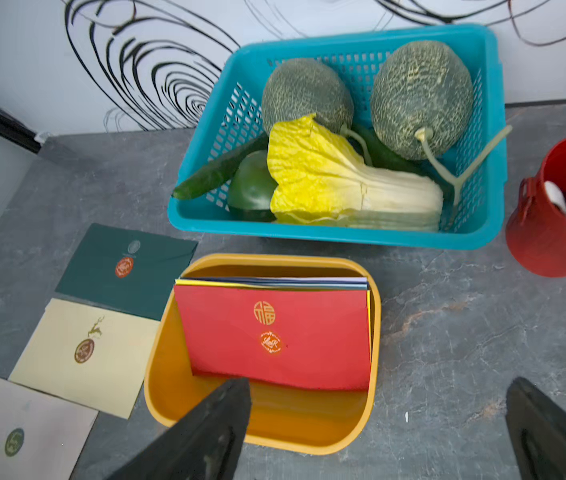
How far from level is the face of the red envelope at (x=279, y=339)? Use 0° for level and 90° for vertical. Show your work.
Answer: Normal (right, down, forward): [-0.48, 0.27, -0.84]
Up: [-0.46, -0.35, -0.81]
Result: 36°.
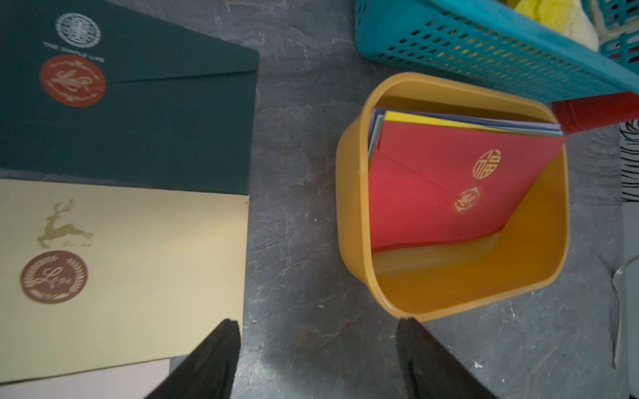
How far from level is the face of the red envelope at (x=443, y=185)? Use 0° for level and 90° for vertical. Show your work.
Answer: Normal (right, down, forward): [0.30, 0.50, -0.81]
Up: [0.37, -0.02, -0.93]
Result: 31°.
